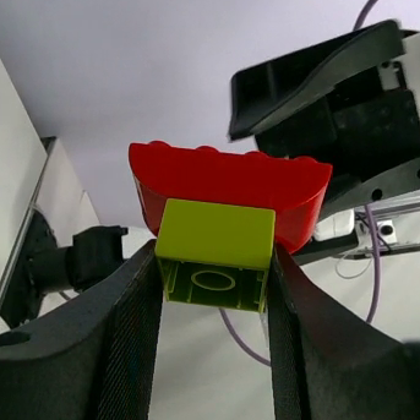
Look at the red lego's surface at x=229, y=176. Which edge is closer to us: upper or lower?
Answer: Lower
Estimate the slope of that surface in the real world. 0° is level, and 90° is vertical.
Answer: 81 deg
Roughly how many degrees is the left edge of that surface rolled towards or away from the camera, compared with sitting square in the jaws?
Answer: 2 deg towards
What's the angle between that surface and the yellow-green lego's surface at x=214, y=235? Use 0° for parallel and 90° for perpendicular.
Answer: 3 deg
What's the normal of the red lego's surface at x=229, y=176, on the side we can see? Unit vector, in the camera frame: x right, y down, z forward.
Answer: (-0.01, -0.46, -0.89)
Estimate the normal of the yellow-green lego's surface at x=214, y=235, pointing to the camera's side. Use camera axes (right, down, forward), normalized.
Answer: (-0.03, -0.51, -0.86)
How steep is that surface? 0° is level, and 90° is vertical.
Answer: 82 deg
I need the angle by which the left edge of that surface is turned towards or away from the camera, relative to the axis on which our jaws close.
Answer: 1 deg towards
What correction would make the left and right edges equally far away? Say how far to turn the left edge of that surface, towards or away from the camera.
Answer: Turn it 1 deg towards the camera
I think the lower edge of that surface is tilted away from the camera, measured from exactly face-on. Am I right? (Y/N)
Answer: N
